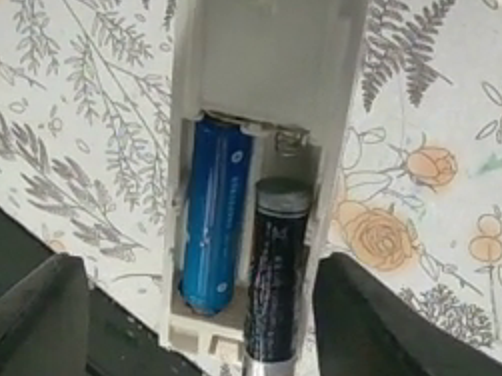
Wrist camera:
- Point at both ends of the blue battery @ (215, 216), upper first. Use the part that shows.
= (227, 121) and (204, 313)
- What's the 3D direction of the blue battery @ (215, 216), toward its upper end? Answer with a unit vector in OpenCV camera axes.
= [0.12, -0.81, -0.57]
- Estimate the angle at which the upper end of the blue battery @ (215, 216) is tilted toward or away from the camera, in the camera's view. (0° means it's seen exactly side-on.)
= 37 degrees toward.
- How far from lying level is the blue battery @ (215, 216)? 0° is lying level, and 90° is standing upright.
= 10 degrees.
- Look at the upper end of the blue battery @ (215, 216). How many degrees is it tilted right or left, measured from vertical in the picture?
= 7 degrees right.
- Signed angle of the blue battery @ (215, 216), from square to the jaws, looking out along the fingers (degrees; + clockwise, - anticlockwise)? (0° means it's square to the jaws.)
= 6
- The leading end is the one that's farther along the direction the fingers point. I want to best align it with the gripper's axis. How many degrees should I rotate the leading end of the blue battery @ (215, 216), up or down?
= Turn it 73 degrees down.
